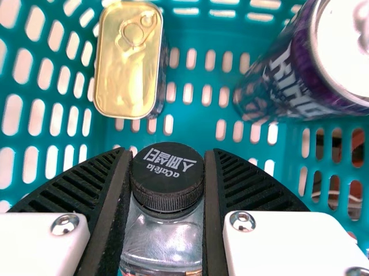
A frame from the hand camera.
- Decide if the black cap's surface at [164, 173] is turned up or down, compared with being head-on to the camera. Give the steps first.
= Normal (right, down, forward): (-0.01, -0.76, -0.65)
Result: up
